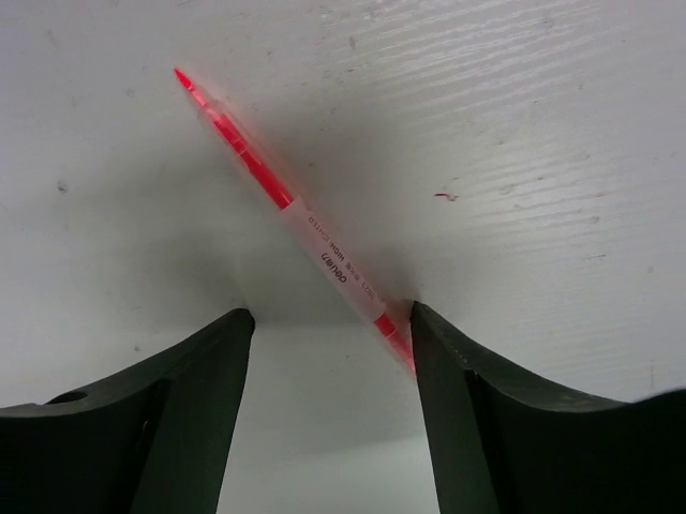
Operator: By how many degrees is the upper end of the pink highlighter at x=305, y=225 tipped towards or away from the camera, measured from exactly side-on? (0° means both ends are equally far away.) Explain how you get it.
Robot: Ends: upper x=178, y=66; lower x=420, y=369
Axis, lower to upper (right, down, forward): x=-0.57, y=-0.73, z=-0.38
Result: Towards by 19°
